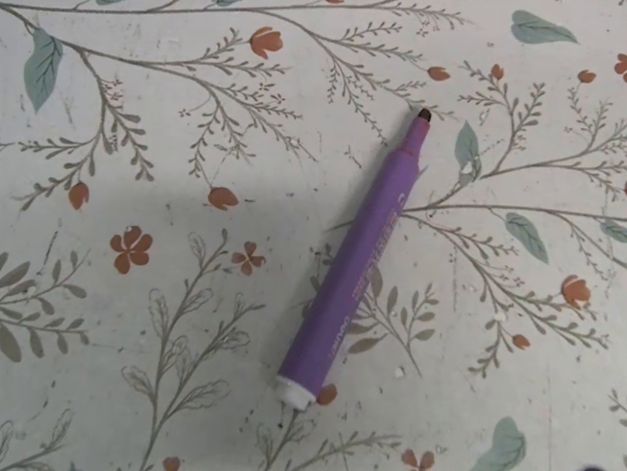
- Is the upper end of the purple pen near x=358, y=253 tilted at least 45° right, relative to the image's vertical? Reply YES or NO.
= NO
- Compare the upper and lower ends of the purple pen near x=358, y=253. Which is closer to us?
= lower
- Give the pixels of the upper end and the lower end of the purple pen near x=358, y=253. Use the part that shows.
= x=427, y=109 and x=287, y=403
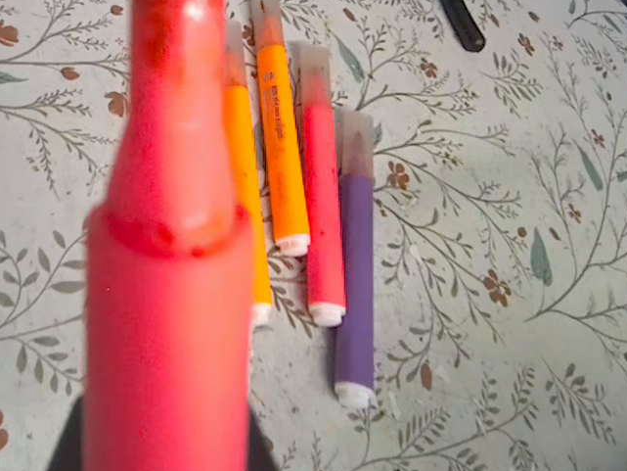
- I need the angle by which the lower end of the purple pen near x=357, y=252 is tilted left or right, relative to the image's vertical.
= 0°
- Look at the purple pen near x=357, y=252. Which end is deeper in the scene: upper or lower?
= upper
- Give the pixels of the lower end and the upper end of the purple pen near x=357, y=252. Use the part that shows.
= x=357, y=410 and x=356, y=109
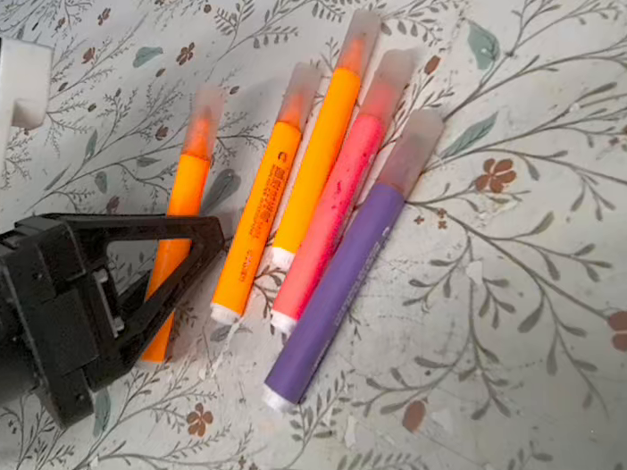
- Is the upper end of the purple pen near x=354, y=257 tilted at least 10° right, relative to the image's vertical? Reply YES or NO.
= YES
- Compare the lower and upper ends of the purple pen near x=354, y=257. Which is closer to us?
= lower
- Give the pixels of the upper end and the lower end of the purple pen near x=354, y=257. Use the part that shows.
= x=433, y=107 and x=273, y=408
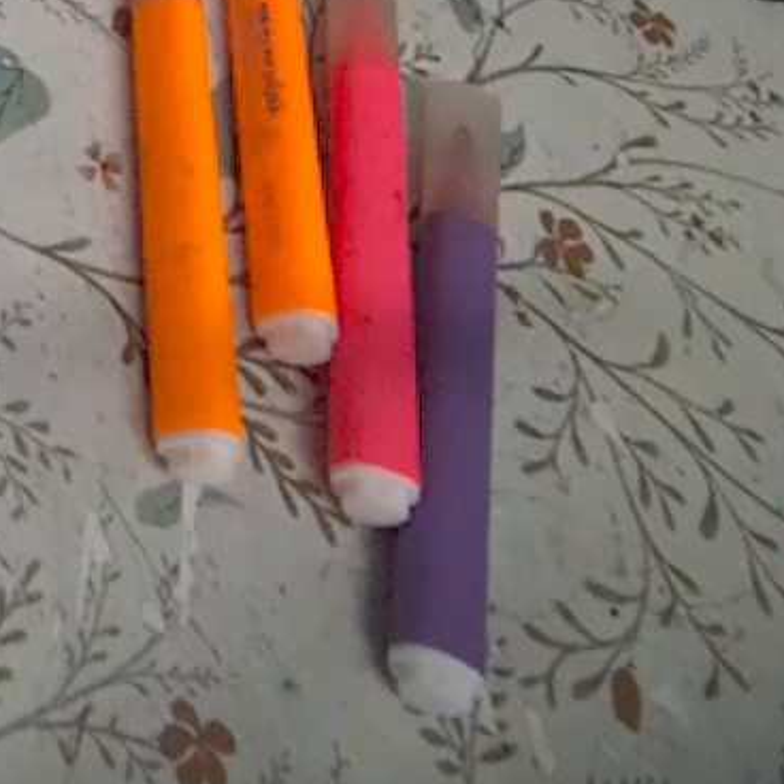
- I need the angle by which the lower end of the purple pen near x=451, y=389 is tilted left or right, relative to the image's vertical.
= left by 2°
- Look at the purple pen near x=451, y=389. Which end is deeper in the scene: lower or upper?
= upper
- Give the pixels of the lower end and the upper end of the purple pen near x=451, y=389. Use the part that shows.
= x=438, y=718 and x=462, y=85
